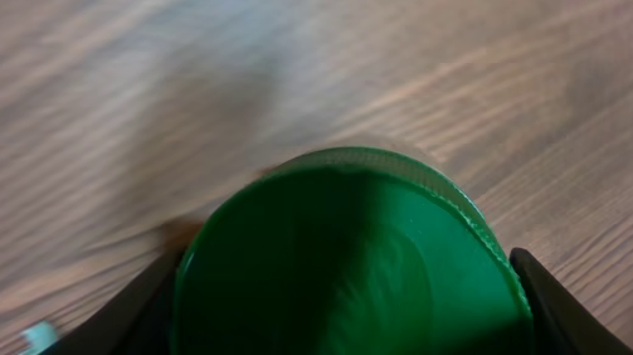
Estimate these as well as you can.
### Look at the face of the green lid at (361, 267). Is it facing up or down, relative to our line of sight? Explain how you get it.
Normal (right, down, forward): (-0.09, 0.14, -0.99)
Result: down

